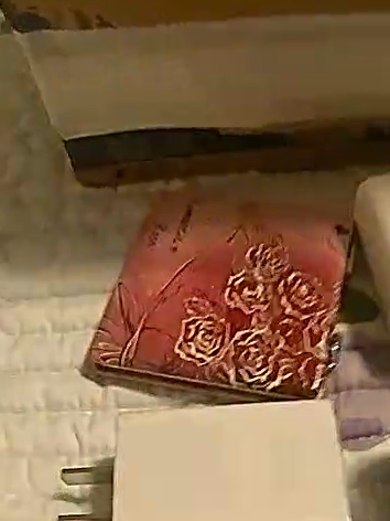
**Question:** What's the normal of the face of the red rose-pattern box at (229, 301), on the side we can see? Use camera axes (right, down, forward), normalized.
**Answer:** x=-0.09, y=-0.67, z=-0.74

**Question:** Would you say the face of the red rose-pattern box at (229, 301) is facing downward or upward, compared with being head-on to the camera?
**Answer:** Up.

